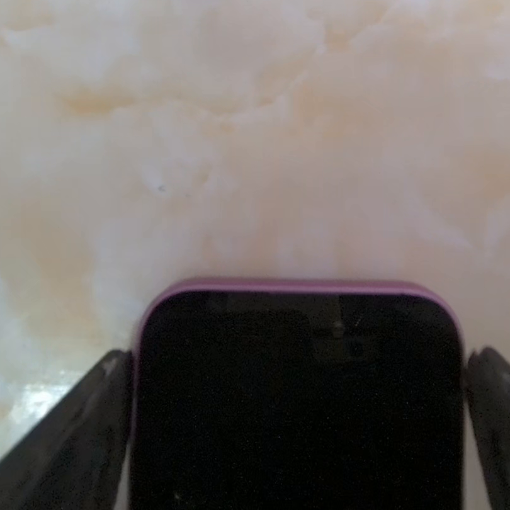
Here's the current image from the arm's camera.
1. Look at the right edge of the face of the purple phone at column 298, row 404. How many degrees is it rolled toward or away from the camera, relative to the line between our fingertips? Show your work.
Normal (right, down, forward): [-0.04, 0.13, -0.99]
Line between the fingertips: [0.99, 0.02, -0.10]
Result: 4 deg away from the camera
